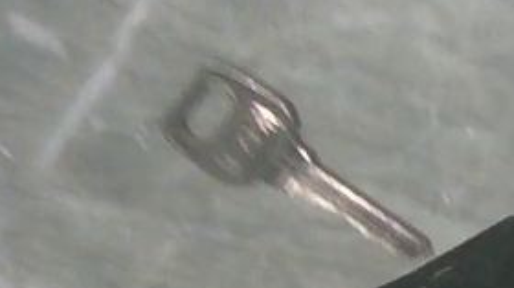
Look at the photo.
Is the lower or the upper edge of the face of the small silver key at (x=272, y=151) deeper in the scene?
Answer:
lower
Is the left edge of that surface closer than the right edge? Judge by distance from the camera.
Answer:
no
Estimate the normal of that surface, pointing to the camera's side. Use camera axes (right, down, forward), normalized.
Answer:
(-0.49, 0.50, -0.71)
